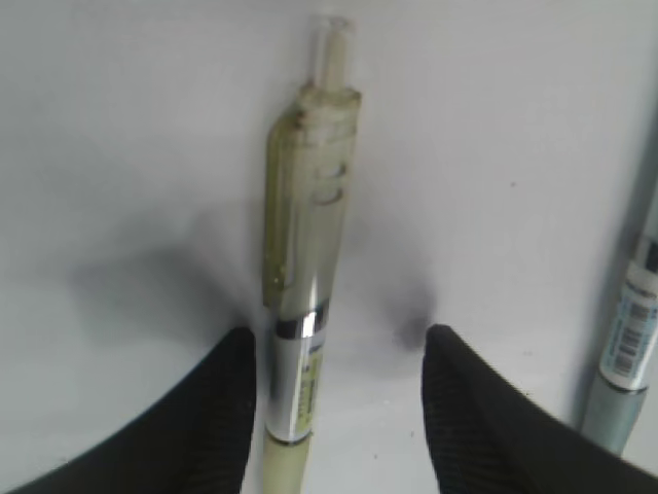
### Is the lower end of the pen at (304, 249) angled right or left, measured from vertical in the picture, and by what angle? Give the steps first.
Ends: lower (282, 493); upper (325, 15)
Result: 5° left

